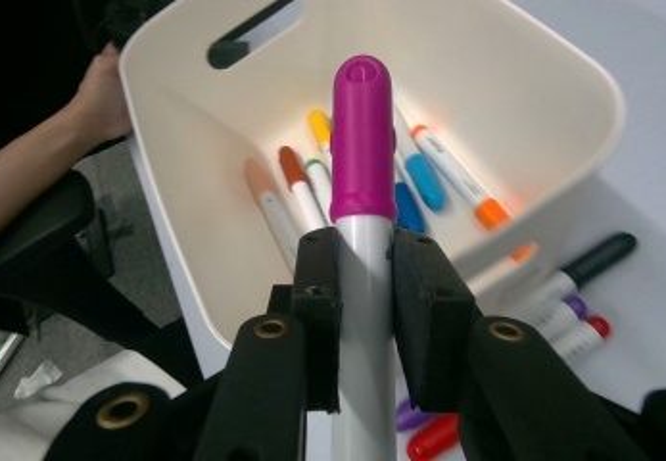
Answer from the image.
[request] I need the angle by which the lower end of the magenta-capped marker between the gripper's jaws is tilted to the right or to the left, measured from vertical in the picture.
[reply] 1 deg to the left
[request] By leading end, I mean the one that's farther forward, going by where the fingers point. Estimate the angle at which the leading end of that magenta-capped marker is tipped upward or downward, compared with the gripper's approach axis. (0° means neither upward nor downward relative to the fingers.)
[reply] 61 deg upward
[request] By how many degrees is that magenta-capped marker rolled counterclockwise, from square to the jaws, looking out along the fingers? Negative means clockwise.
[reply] -3
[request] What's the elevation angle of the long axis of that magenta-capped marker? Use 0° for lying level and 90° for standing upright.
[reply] 12 deg
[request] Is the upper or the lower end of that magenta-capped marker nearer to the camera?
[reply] the lower end
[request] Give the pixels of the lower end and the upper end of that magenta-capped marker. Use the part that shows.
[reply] column 363, row 220 and column 367, row 56
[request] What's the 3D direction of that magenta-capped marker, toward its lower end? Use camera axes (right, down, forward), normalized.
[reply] [-0.04, 0.98, -0.20]
